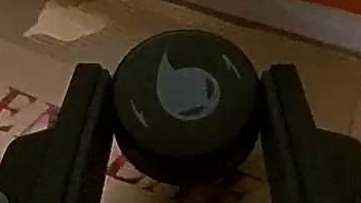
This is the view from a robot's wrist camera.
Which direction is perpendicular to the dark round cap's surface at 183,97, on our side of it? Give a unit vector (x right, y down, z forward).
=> x=-0.08, y=-0.36, z=-0.93
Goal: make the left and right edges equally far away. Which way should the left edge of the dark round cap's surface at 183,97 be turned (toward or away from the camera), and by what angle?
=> Turn it 5° toward the camera.
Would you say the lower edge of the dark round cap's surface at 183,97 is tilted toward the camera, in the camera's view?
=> Yes.
